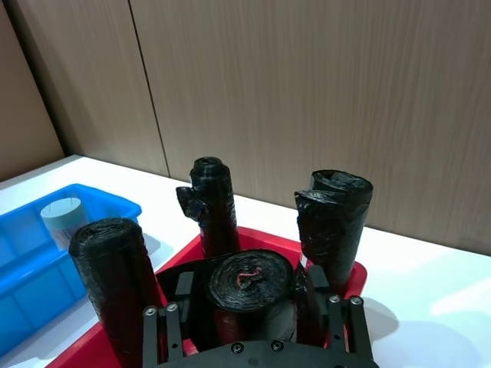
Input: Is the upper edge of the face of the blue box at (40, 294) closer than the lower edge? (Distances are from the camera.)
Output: yes
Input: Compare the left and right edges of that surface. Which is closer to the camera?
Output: left
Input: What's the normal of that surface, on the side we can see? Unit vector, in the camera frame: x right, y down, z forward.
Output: (0.84, 0.23, -0.50)
